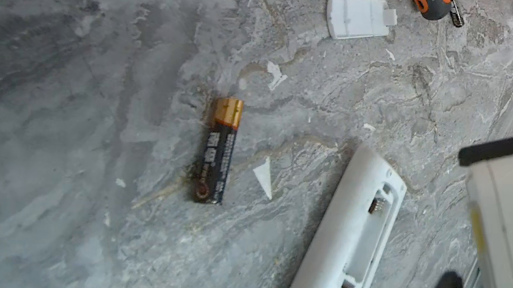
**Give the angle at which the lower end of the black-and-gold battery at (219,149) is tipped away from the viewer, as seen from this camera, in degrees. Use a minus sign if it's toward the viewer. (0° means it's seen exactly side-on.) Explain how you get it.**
Ends: lower (205,203); upper (232,97)
Axis, upper to lower (right, down, forward): (-0.16, 0.98, -0.11)
Result: -5

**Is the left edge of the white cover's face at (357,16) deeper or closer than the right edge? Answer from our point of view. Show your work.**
Normal (right, down, forward): (0.68, 0.08, -0.73)
Result: closer

